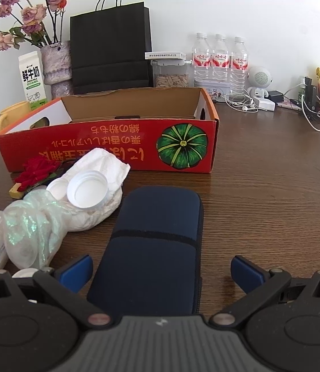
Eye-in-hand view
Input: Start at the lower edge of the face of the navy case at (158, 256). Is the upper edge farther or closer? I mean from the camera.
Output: Farther.
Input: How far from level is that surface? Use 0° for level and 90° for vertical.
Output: 1°.
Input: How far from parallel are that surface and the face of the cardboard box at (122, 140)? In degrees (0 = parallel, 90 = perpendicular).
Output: 89°.
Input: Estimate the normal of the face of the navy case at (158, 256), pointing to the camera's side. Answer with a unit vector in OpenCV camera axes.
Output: x=-0.02, y=-0.80, z=-0.60
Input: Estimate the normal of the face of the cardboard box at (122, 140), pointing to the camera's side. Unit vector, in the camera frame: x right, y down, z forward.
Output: x=-0.10, y=0.61, z=-0.78
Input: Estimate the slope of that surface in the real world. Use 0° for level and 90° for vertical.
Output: 88°.
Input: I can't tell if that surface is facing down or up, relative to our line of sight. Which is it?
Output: Down.
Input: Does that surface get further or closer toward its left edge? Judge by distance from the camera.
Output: Further.
